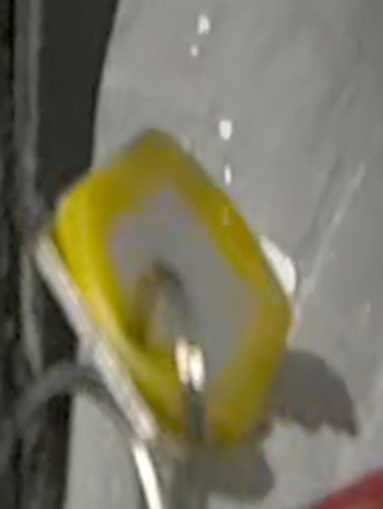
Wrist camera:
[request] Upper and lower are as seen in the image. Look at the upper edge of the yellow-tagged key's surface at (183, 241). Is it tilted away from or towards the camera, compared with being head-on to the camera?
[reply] away
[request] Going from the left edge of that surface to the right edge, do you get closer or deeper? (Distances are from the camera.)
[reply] deeper
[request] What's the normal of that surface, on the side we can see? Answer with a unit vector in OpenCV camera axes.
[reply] x=0.61, y=-0.48, z=-0.62
